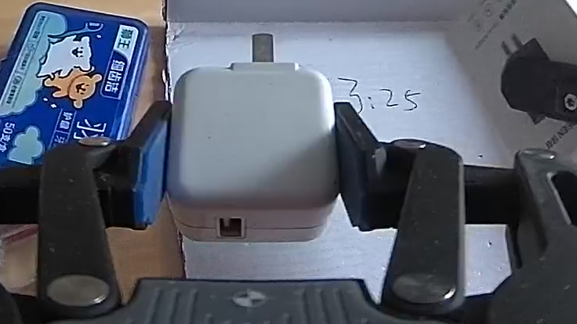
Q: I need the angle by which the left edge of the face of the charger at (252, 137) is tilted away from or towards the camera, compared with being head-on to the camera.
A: Towards the camera by 1 degree
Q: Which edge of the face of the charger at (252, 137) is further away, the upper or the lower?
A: The upper edge
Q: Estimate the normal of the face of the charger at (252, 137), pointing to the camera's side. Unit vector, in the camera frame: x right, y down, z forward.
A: x=0.06, y=-0.40, z=-0.91
